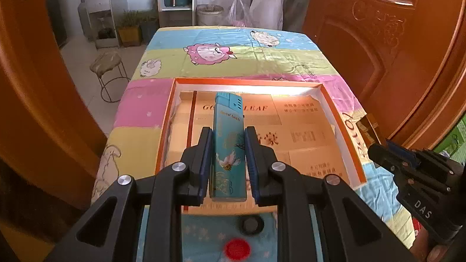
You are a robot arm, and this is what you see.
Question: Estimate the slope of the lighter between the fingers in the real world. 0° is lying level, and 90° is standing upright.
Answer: 7°

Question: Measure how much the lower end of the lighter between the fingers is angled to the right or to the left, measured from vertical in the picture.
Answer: 0°

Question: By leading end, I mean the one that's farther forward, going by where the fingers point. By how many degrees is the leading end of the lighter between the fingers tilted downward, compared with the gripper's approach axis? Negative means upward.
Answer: -33

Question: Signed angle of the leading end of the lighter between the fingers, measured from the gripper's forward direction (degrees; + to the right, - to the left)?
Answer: 0

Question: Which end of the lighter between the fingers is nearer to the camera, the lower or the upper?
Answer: Lower

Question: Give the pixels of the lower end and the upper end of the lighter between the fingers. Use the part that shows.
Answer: <229, 201> and <228, 92>

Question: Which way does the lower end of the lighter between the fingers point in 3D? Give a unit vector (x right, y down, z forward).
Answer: (0.01, 0.89, -0.46)

